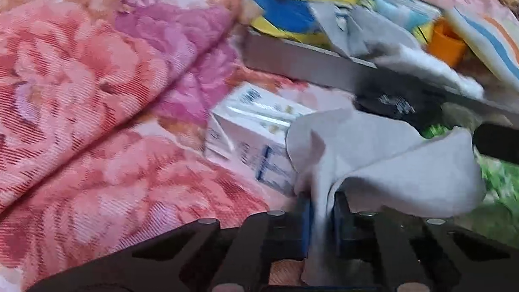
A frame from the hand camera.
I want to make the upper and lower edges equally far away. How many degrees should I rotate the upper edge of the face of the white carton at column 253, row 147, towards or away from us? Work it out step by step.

Normal (right, down, forward): (-0.37, 0.40, -0.84)
Result: Turn it 26 deg away from us.

